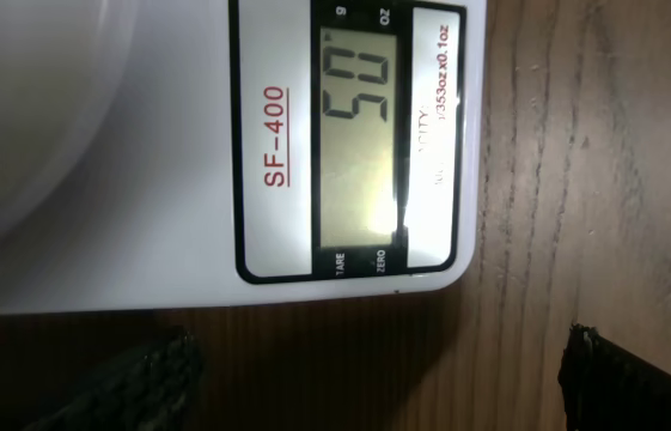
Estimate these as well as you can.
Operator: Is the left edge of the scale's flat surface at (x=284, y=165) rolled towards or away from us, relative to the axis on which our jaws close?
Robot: Towards us.
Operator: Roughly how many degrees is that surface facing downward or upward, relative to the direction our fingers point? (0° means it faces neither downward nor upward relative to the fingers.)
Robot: 19° upward.
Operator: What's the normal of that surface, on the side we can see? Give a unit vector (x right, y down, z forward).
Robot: (0.15, 0.13, -0.98)
